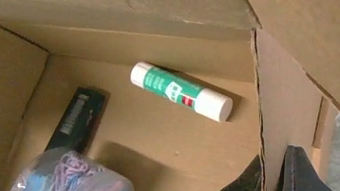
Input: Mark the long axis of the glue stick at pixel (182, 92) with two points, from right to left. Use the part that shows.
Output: (230, 113) and (132, 69)
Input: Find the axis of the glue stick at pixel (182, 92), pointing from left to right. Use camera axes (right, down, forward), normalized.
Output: x=0.77, y=0.37, z=-0.52
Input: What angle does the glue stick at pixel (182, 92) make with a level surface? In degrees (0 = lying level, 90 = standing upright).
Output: 1 degree
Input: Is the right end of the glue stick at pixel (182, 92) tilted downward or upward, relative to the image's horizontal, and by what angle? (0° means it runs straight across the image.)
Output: 24 degrees down
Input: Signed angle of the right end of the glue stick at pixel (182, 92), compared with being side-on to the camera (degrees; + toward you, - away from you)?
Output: 30
